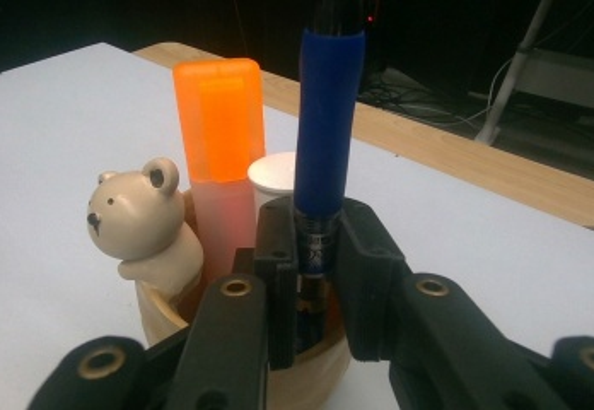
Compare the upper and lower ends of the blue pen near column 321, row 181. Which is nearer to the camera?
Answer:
Upper
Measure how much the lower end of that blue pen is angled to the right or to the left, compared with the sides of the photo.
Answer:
3 degrees left
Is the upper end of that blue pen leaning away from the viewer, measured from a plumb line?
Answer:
Yes
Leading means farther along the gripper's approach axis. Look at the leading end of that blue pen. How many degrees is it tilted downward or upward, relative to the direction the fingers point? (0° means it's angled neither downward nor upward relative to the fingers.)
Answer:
75 degrees down
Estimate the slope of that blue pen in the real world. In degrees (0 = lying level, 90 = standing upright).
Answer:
81 degrees
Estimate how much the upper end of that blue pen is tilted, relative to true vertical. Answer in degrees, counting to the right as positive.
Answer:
-4
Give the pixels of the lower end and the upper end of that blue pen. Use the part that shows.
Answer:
column 312, row 352 and column 330, row 0
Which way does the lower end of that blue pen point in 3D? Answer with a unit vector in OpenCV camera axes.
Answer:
[-0.01, 0.84, 0.54]
